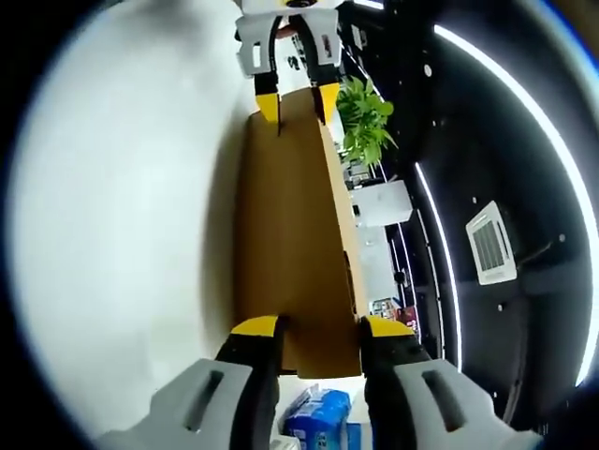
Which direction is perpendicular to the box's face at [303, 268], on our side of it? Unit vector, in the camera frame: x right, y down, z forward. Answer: (-0.44, -0.34, -0.83)
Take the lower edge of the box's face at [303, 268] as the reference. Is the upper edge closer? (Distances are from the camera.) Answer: no
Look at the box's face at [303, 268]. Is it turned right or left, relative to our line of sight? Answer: left
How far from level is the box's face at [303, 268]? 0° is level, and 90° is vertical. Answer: 87°
